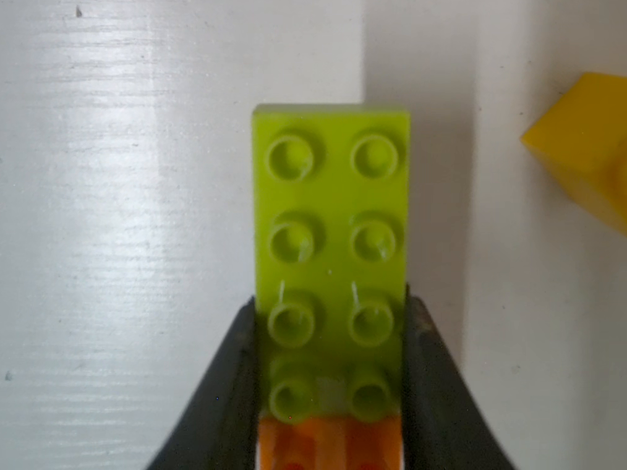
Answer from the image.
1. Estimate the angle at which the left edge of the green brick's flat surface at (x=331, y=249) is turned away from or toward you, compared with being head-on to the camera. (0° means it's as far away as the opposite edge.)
3 deg toward
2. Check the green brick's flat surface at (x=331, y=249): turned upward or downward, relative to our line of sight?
down
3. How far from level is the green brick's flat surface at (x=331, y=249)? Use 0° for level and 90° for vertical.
4 deg
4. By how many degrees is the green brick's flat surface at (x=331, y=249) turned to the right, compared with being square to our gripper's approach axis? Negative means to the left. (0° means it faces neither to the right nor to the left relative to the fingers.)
2
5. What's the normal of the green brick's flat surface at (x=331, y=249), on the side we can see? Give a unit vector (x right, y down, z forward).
[0.01, 0.40, -0.92]
